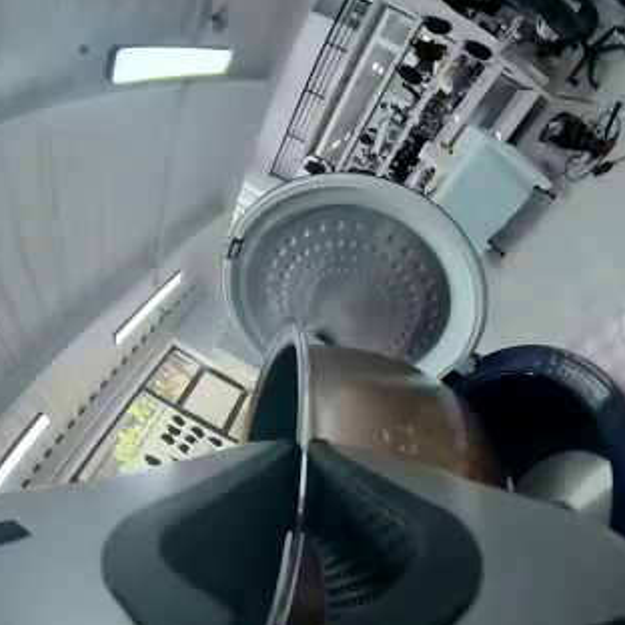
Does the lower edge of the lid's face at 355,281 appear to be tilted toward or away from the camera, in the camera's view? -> Away.
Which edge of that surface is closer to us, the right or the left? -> Right.
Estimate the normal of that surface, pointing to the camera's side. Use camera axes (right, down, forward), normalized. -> x=-0.28, y=0.55, z=-0.79
